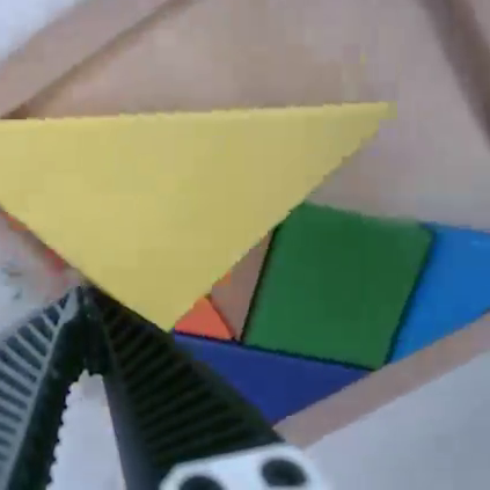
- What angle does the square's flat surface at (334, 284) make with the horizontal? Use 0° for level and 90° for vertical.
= 0°
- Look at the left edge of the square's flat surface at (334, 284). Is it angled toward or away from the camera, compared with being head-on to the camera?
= toward
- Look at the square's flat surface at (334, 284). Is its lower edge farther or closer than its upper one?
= farther
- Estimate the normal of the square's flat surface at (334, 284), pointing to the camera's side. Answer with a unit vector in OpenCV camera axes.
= (0.19, 0.32, -0.93)
